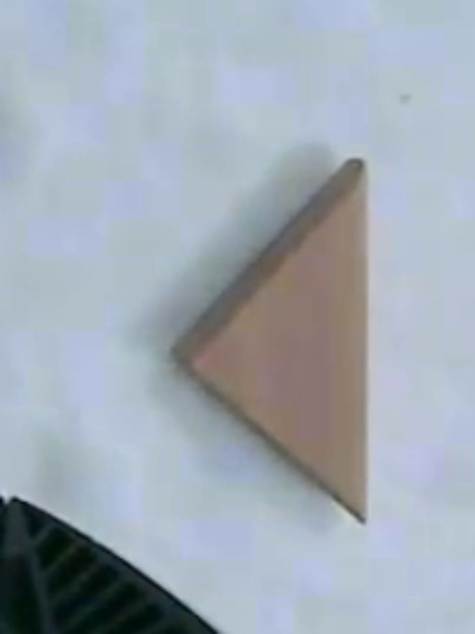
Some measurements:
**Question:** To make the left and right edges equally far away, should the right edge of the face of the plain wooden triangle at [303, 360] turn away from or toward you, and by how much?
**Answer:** turn it 14° toward me

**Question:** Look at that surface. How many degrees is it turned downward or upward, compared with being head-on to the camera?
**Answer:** 12° downward

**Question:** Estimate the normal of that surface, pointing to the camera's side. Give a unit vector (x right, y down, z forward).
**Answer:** x=0.19, y=0.16, z=-0.97

